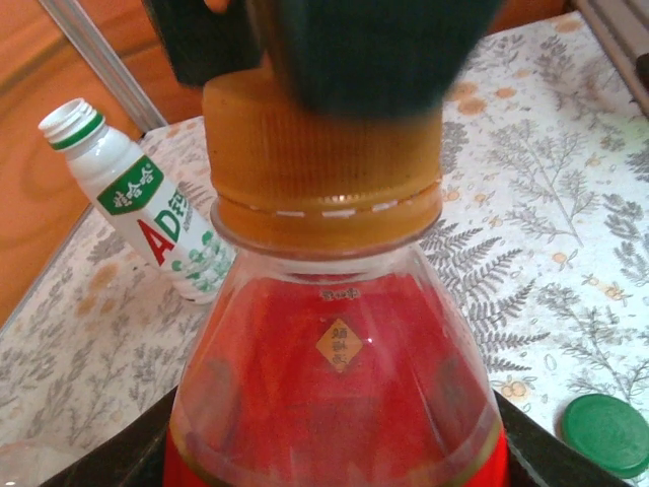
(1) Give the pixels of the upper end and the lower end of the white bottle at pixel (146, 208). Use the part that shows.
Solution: (58, 109) and (220, 292)
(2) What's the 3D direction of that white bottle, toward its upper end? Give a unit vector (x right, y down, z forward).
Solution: [-0.39, -0.69, -0.61]
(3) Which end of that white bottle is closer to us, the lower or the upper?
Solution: Upper
